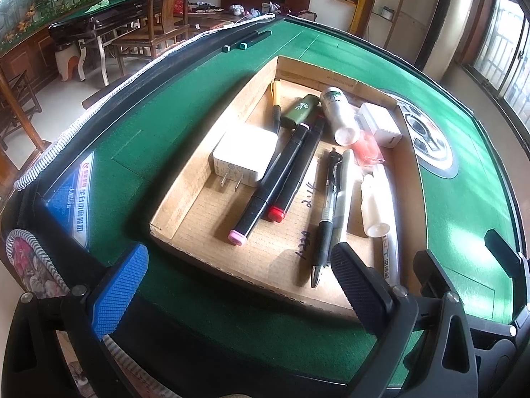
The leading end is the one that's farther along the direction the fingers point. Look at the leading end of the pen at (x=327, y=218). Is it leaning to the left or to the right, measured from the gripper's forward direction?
to the right
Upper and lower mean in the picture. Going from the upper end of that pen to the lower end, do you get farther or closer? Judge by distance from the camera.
closer
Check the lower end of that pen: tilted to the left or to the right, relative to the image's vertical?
to the left
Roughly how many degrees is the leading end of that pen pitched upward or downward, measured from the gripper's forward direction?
38° upward
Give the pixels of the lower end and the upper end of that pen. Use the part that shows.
(x=313, y=288) and (x=334, y=147)
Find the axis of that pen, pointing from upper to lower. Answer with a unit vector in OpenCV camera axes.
x=-0.27, y=0.80, z=-0.54
